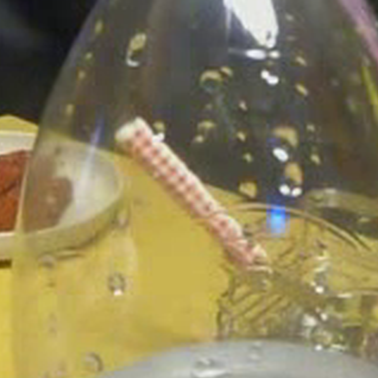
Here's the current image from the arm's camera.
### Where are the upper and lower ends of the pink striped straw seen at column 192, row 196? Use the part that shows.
column 124, row 123 and column 261, row 267

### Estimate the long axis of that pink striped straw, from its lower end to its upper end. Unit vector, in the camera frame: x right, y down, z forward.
x=-0.64, y=-0.77, z=0.03

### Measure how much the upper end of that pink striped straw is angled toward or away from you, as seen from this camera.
away from me by 1°

